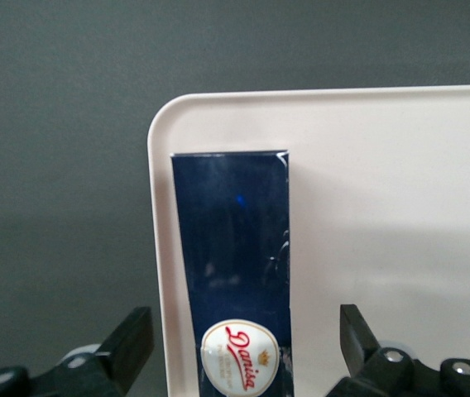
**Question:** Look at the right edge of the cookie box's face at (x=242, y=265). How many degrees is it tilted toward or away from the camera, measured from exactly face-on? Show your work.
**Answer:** Normal (right, down, forward): [-0.21, 0.12, -0.97]
Result: toward by 11°

